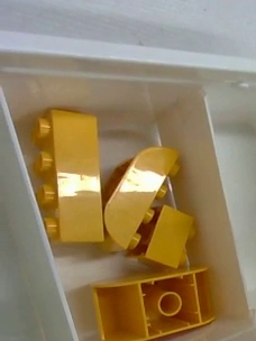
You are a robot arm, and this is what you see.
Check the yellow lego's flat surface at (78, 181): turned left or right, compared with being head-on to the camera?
Right.

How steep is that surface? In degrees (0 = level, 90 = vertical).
1°.

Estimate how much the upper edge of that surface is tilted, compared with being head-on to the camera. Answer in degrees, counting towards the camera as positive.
-10

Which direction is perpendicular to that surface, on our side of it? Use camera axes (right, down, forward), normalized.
x=0.31, y=-0.19, z=-0.93

